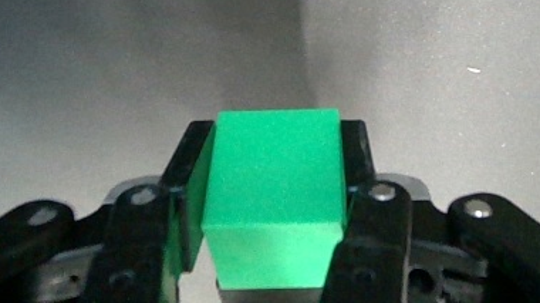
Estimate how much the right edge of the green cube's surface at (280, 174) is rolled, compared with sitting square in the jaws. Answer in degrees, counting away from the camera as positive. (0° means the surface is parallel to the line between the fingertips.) 0
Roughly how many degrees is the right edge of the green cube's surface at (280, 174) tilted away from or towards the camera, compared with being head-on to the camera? Towards by 4 degrees
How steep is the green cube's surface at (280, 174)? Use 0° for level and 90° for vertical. 89 degrees
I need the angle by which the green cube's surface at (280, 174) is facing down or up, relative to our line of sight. Up by 31 degrees
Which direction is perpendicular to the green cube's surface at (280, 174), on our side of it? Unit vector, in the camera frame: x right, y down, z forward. [-0.08, -0.54, -0.84]
